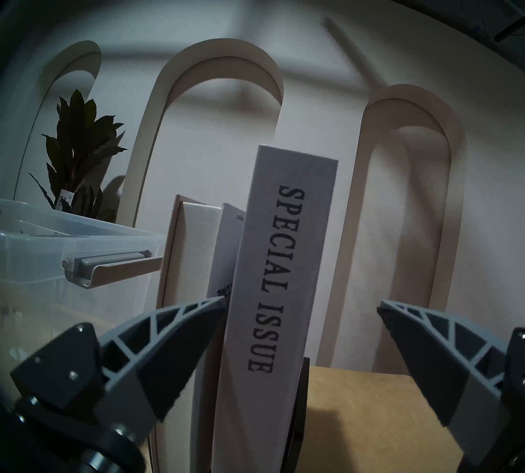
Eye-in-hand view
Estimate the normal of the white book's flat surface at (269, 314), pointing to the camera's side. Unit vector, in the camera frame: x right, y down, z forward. [-0.11, 0.00, -0.99]
